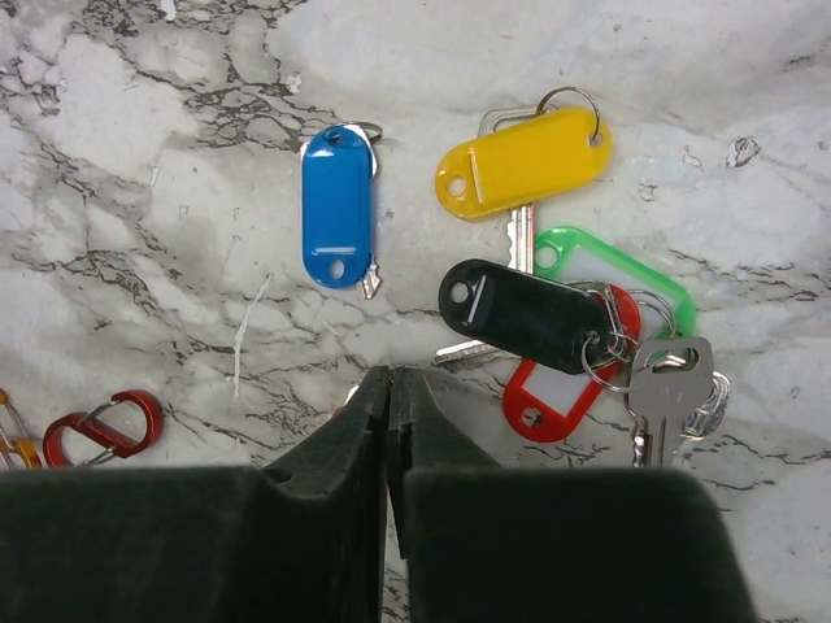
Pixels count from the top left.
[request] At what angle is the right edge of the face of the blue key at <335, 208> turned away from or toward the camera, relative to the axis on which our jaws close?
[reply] Toward the camera by 17 degrees
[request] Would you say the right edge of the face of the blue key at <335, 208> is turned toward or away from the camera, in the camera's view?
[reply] Toward the camera
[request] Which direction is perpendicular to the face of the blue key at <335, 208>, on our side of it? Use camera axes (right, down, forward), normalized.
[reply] x=-0.28, y=0.06, z=-0.96
